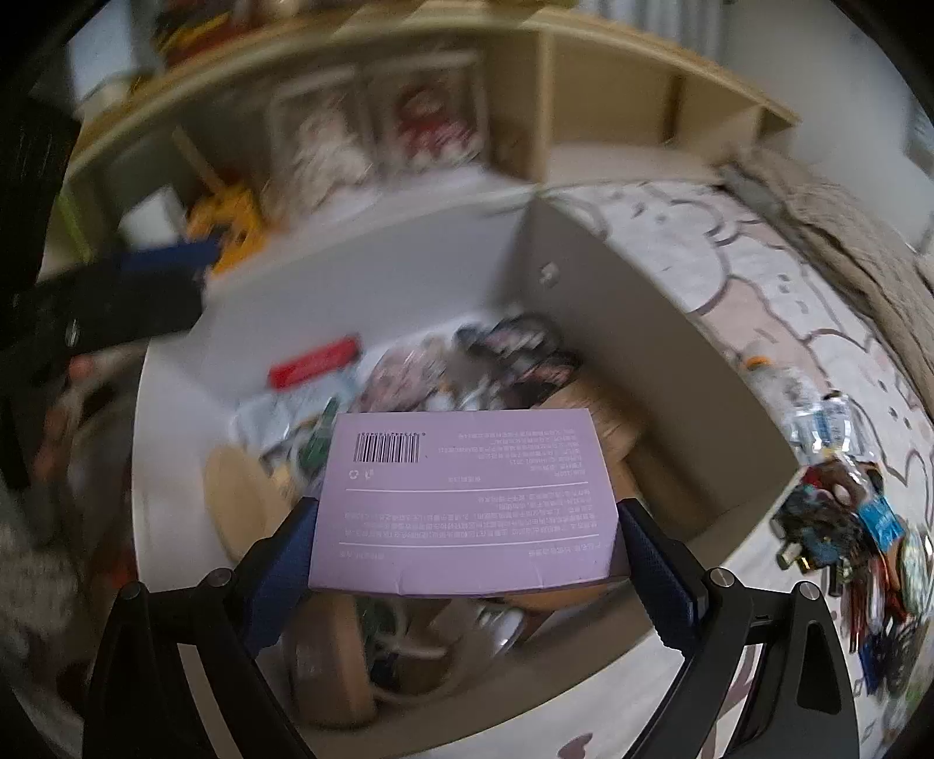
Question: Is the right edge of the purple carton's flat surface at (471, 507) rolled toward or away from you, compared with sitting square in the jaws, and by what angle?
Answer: 0°.

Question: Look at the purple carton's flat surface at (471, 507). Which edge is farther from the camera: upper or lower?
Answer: Upper.

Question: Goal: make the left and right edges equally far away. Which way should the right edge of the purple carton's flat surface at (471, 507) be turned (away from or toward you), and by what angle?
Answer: 0°.

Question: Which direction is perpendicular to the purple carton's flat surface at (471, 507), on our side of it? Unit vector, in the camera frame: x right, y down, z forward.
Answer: [-0.01, -0.68, -0.74]

